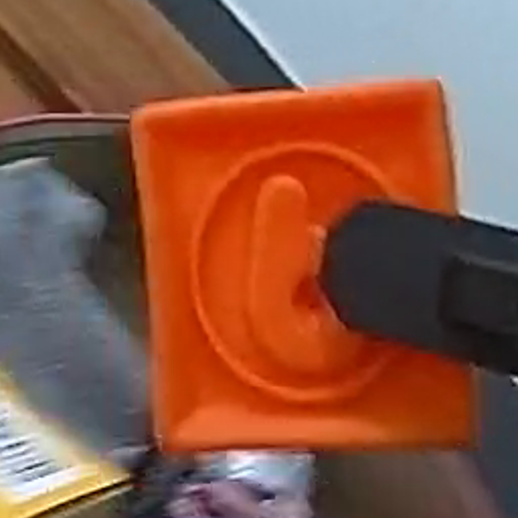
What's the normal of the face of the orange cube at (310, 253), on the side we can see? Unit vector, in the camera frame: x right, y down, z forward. [-0.06, -0.04, -1.00]
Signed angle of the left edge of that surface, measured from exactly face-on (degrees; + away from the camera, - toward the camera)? 1
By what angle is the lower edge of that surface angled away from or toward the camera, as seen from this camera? Toward by 2 degrees
